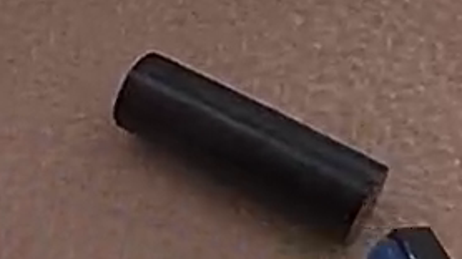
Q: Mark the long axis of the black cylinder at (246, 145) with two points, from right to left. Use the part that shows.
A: (368, 210) and (124, 79)
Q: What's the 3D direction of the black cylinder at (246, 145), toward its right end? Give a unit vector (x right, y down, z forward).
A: x=0.84, y=0.45, z=-0.29
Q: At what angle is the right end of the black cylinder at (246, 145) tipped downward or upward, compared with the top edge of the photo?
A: down by 28°
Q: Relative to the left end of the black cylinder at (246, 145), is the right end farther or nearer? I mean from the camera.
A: nearer
